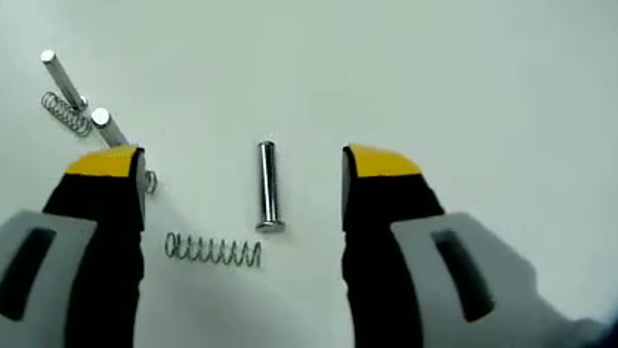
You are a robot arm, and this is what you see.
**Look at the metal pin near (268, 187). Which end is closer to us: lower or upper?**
Lower

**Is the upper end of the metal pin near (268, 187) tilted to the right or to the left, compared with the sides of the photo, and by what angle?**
Left by 3°

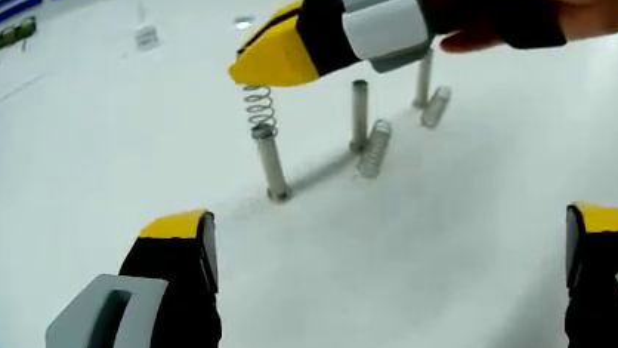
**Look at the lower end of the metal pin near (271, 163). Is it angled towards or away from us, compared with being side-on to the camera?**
Away

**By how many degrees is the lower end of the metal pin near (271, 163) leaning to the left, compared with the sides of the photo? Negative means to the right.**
-15

